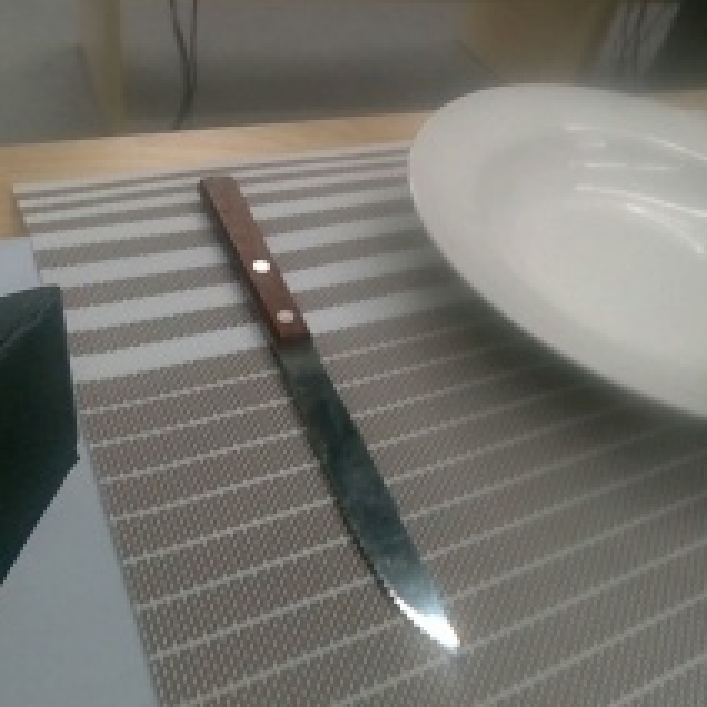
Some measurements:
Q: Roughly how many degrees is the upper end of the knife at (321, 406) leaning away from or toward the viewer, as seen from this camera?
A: away by 34°
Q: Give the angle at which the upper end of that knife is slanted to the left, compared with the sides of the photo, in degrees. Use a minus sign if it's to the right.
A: 25
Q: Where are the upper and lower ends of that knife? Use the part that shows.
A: (213, 177) and (439, 656)
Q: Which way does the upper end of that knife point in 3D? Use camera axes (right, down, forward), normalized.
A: x=-0.40, y=-0.74, z=0.54
